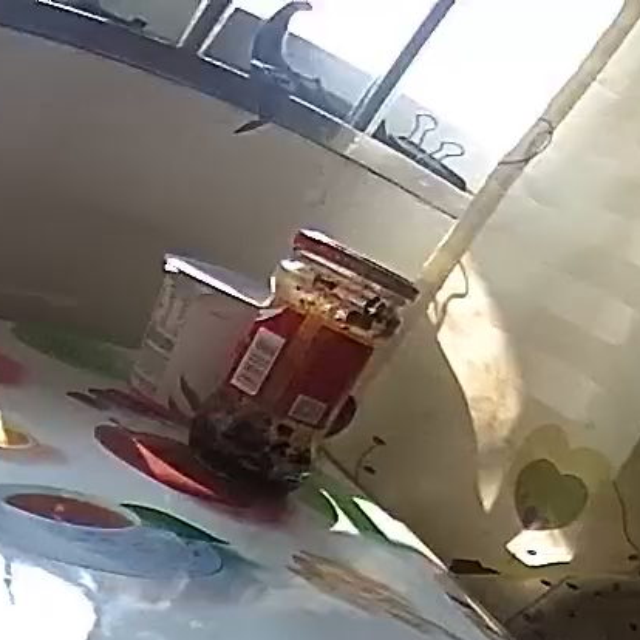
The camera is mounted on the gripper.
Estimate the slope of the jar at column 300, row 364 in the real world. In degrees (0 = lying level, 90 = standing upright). 88 deg
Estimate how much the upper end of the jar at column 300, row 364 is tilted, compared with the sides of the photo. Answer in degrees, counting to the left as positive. -28
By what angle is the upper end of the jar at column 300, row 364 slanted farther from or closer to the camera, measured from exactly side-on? 8 deg closer
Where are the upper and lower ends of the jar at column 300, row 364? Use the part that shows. column 361, row 253 and column 240, row 479
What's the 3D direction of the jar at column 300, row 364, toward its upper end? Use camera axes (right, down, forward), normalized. (0.44, -0.89, -0.08)
